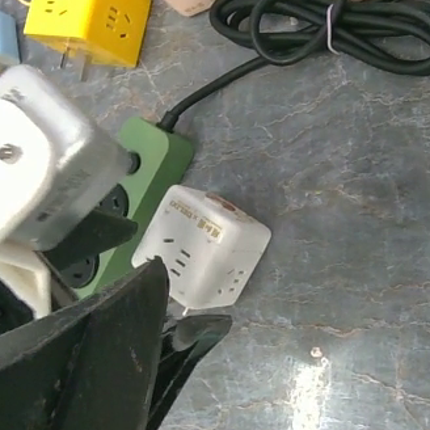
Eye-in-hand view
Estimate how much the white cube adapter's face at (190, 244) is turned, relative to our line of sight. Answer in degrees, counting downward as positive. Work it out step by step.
Normal (right, down, forward): x=-0.51, y=-0.10, z=-0.85
Result: -3

